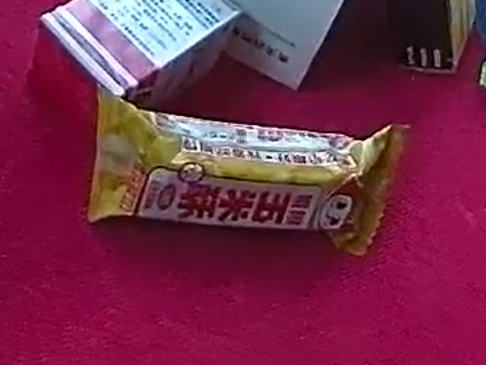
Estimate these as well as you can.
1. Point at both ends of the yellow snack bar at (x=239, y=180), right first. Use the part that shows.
(x=395, y=197) and (x=83, y=152)
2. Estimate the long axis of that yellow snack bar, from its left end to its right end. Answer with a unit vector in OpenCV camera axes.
(0.94, 0.16, 0.31)
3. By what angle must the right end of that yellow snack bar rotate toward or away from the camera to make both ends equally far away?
turn it toward the camera by 18 degrees
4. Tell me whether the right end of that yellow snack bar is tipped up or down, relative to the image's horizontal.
down
